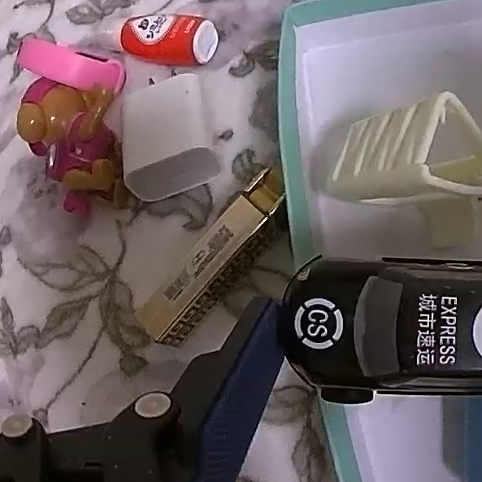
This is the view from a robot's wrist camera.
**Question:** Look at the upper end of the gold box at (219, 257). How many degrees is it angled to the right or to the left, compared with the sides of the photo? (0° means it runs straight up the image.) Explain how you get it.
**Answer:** Ends: upper (289, 175); lower (153, 341)
Result: 39 degrees right

